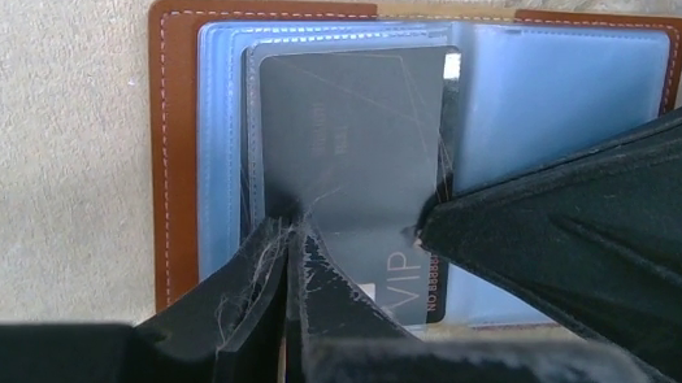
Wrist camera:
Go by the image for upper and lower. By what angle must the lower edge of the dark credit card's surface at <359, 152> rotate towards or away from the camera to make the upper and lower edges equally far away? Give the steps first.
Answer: Normal (right, down, forward): x=0.23, y=0.29, z=-0.93
Result: turn it towards the camera by 14°
